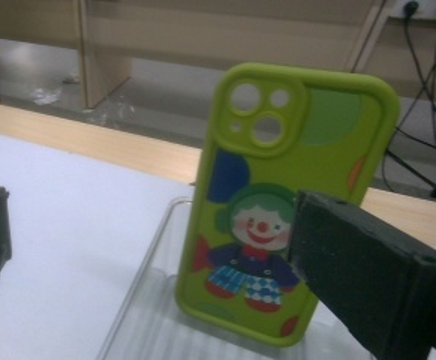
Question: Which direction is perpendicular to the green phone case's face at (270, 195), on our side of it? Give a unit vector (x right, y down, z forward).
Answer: (-0.09, 0.34, -0.94)

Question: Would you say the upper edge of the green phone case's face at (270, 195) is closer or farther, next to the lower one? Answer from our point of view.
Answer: closer

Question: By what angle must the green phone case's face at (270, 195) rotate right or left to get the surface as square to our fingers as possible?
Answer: turn it right by 21 degrees

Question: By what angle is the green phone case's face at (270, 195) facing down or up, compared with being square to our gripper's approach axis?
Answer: down by 4 degrees

